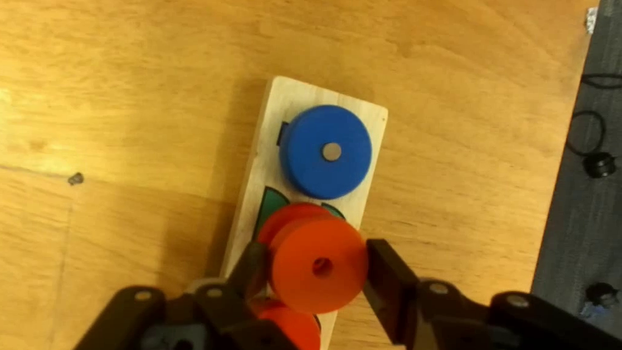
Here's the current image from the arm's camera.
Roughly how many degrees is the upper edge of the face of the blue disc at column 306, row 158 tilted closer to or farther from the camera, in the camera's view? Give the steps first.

Normal (right, down, forward): (0.32, 0.06, -0.95)
Result: closer by 1°

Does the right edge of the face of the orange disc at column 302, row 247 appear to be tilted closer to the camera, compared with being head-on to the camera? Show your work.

Normal (right, down, forward): (0.22, 0.08, -0.97)
Result: no

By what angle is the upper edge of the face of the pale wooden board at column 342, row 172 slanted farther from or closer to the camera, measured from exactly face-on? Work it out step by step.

Normal (right, down, forward): (0.32, 0.06, -0.95)
Result: closer by 4°

